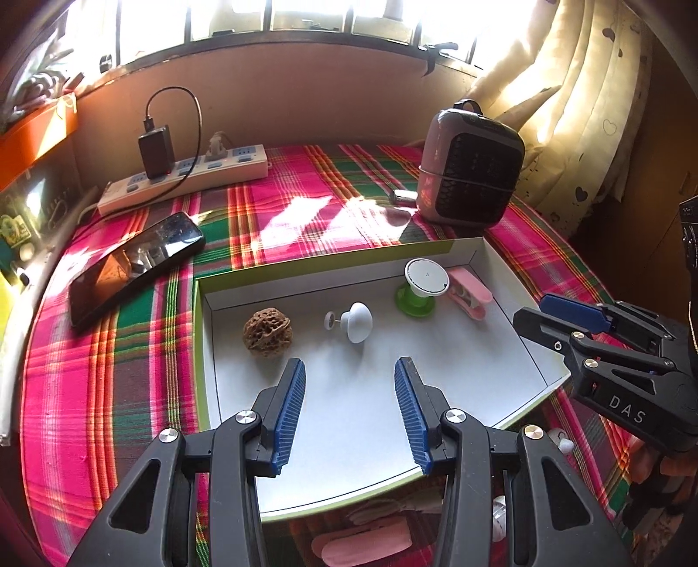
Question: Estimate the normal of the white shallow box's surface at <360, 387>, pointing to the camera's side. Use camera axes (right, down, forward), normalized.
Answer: [0.12, -0.66, -0.75]

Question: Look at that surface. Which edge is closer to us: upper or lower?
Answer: The lower edge

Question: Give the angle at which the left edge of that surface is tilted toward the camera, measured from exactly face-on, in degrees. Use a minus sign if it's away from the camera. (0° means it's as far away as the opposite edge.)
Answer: 10

